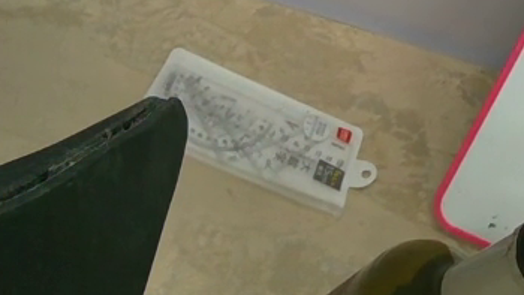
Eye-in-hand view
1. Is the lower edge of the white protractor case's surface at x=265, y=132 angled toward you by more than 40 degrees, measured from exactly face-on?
nope
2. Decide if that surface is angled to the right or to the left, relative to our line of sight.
to the right
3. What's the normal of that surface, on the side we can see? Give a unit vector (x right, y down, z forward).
x=0.23, y=-0.40, z=-0.89
